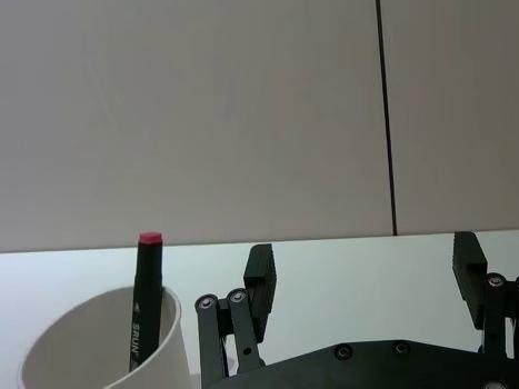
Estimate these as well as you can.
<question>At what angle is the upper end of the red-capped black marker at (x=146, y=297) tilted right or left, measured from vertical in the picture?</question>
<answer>right by 4 degrees</answer>
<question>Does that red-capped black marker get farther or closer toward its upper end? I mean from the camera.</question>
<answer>closer</answer>
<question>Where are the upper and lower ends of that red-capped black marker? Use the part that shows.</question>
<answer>(x=151, y=232) and (x=141, y=368)</answer>
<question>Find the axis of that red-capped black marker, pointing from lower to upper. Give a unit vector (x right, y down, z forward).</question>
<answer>(0.04, -0.99, -0.10)</answer>
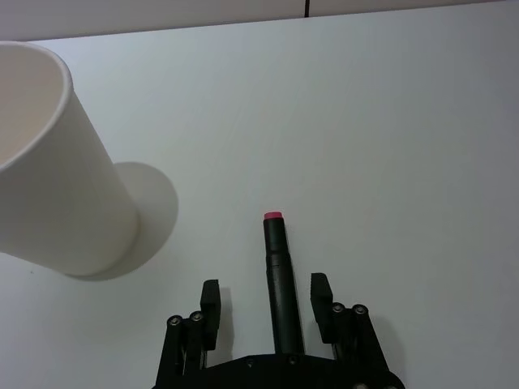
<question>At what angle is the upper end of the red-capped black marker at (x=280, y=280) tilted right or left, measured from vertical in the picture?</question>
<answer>left by 7 degrees</answer>
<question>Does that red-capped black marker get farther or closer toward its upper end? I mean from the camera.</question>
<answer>farther</answer>
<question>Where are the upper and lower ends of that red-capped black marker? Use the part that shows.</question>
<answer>(x=272, y=212) and (x=289, y=355)</answer>
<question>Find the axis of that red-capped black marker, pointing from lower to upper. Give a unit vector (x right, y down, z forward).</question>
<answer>(-0.09, -0.86, 0.51)</answer>
